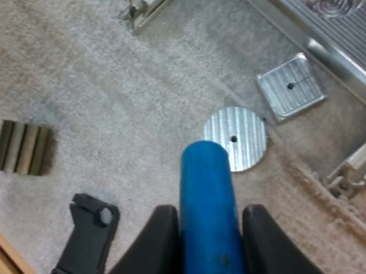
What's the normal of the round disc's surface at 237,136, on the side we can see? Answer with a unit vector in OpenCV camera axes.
[-0.19, -0.15, -0.97]
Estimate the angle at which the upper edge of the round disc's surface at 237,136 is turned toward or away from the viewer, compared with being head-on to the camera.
away from the viewer by 8 degrees
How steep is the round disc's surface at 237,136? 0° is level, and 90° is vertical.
1 degree
